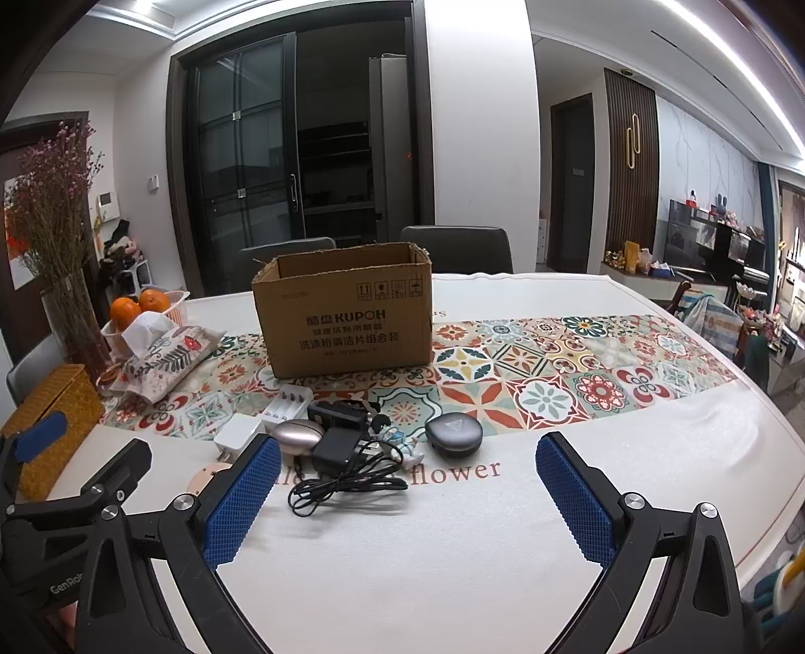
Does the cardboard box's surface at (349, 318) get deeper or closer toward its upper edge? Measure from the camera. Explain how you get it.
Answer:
Normal (right, down, forward): x=0.11, y=0.46, z=-0.88
Result: closer
